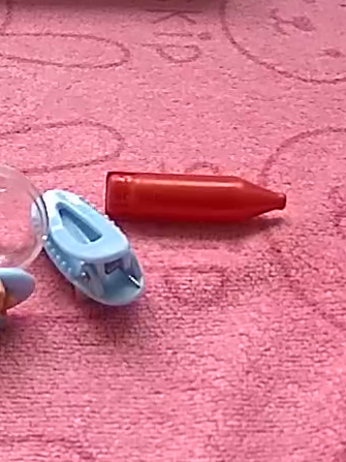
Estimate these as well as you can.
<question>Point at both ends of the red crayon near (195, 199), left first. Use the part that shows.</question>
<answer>(104, 195) and (285, 203)</answer>
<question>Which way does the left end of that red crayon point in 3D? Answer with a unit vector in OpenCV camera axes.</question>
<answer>[-1.00, -0.04, -0.04]</answer>
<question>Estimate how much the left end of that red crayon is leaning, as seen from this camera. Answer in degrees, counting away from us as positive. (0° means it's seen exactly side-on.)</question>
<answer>-4</answer>
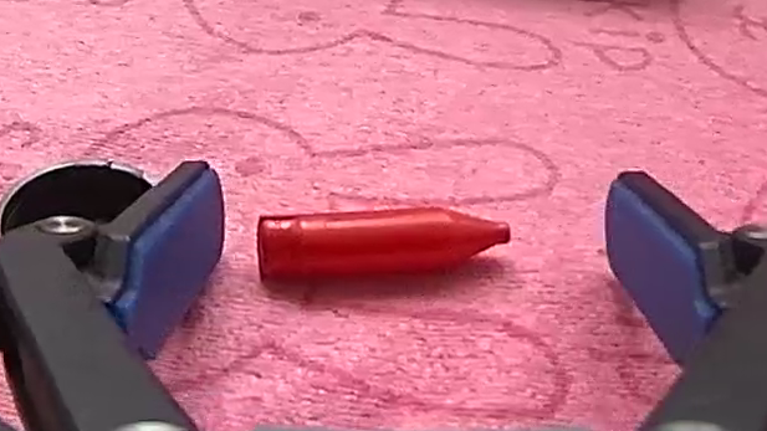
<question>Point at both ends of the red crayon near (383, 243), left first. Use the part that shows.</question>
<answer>(257, 251) and (509, 232)</answer>
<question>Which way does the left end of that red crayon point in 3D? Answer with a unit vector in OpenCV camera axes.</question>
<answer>[-0.98, 0.07, -0.18]</answer>
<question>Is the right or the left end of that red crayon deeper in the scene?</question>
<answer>Right</answer>
